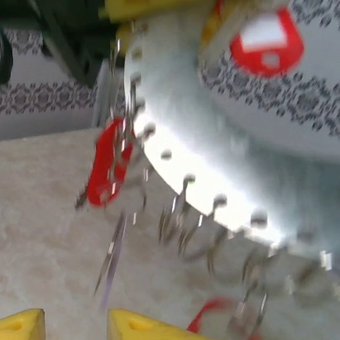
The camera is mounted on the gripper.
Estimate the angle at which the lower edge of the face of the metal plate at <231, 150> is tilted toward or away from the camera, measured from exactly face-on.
23 degrees toward the camera
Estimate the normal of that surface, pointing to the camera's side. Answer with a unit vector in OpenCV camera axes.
(-0.16, -0.34, -0.92)
